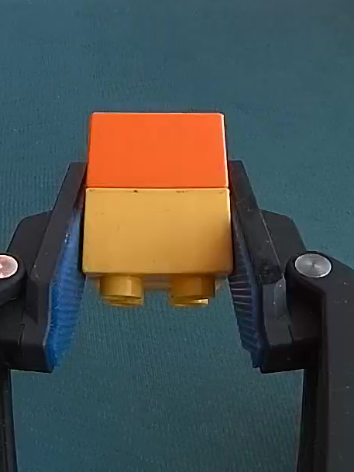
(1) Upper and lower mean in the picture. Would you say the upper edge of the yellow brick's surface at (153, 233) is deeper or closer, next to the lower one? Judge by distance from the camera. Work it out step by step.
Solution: Normal (right, down, forward): (0.06, -0.19, -0.98)
Result: Deeper.
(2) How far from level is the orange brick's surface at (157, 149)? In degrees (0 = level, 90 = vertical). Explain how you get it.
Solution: Normal (right, down, forward): (0.03, -0.29, -0.96)
Up: (0.19, -0.48, -0.86)
Result: 15 degrees.
